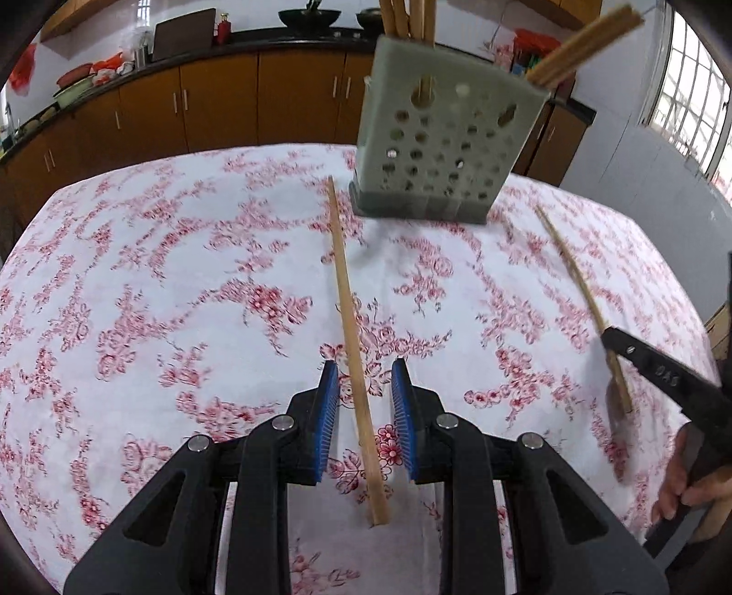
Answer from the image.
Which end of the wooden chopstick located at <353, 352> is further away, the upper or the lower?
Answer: The upper end
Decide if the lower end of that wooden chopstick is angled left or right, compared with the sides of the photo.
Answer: Right
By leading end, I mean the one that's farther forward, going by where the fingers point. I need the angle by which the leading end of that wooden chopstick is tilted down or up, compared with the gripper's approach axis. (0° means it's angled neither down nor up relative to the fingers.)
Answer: 38 deg up
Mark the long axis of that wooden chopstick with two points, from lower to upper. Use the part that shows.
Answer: <382, 524> and <329, 176>
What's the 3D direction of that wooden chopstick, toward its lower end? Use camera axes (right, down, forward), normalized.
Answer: [0.15, 0.79, -0.59]
